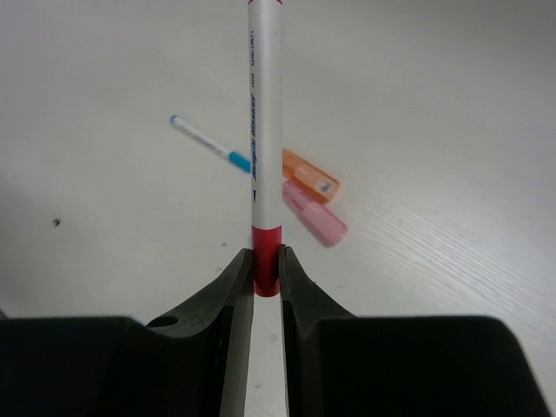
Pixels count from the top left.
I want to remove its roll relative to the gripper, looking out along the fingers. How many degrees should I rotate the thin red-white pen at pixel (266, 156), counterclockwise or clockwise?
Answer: Turn it 1 degree CCW
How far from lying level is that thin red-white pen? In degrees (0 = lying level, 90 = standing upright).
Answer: 24 degrees
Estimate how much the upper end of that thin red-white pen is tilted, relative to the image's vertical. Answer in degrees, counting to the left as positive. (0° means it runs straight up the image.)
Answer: 0
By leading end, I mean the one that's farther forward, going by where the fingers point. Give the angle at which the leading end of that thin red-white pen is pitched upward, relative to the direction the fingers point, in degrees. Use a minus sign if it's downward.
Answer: 49
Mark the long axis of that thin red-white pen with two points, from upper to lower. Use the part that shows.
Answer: (266, 0) and (266, 295)
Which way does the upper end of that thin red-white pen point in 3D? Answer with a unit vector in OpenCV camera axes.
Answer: [0.00, -0.99, -0.15]
